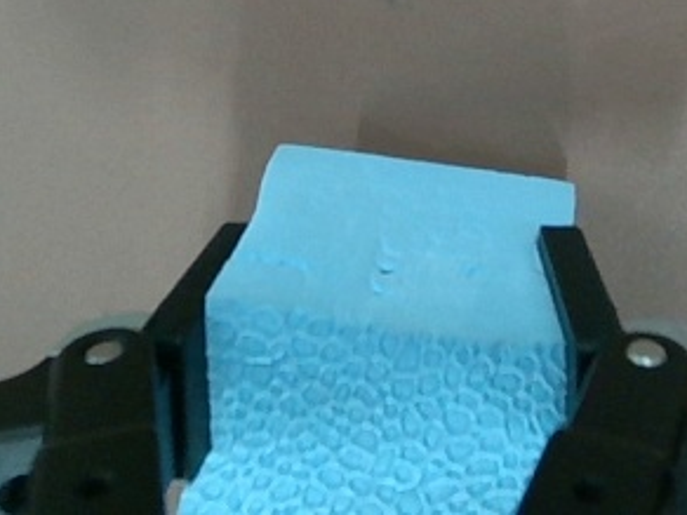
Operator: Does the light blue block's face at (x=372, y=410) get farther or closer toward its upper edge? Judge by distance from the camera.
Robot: Closer
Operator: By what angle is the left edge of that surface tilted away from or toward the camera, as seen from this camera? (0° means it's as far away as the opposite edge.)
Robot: Away by 6°
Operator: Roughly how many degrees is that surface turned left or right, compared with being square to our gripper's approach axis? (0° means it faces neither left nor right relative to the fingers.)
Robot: Left by 1°
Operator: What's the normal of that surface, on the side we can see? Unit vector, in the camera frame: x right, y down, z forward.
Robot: [-0.13, 0.36, -0.92]
